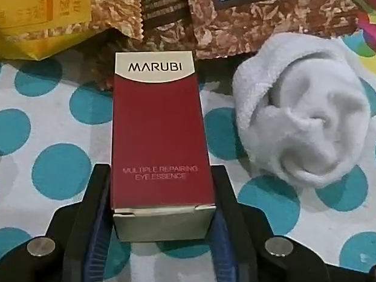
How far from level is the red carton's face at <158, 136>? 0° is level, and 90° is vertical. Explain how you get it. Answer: Normal (right, down, forward): (0.02, -0.51, -0.86)
Up: (0.03, -0.52, -0.85)
Result: 1°
